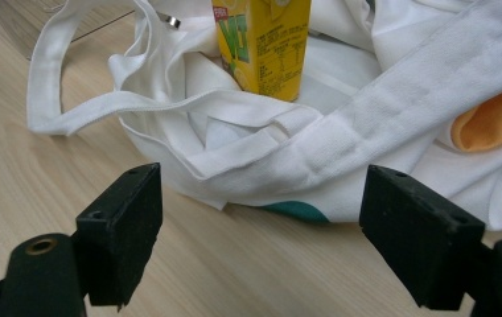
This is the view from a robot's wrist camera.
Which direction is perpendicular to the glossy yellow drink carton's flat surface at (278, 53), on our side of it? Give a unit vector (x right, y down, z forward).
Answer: [0.51, 0.71, -0.48]
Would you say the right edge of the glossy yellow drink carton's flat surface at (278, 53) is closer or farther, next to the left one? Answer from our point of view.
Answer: farther
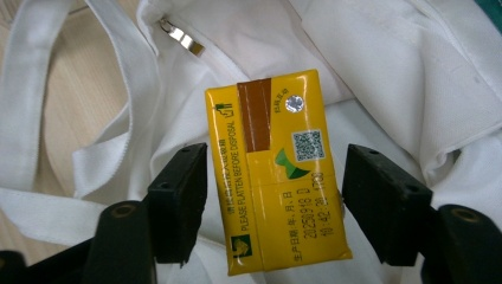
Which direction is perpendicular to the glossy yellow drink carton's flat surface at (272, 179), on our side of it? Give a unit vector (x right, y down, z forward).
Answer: [-0.05, -0.08, -1.00]
